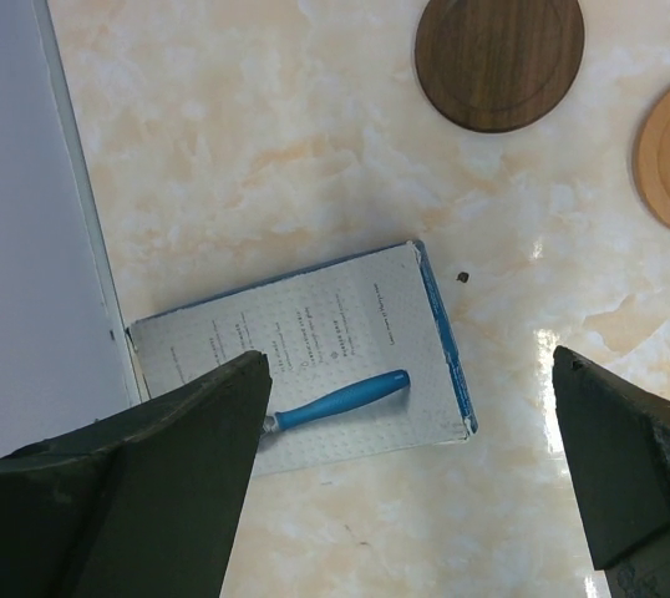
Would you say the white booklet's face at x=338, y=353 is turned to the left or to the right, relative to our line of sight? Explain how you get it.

Normal (right, down, forward): x=-0.33, y=0.15, z=-0.93
Result: to the left

